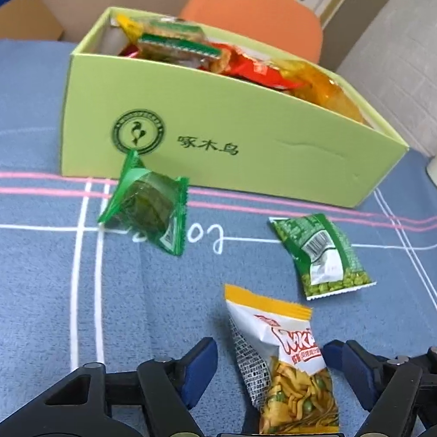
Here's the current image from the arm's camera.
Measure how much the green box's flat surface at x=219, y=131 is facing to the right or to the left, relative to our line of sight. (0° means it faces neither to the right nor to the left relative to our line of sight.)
To the right by 13°
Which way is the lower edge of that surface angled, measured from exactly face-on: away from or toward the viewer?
Away from the viewer
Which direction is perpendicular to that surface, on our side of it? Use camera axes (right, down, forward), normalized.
(0.21, 0.73, -0.65)
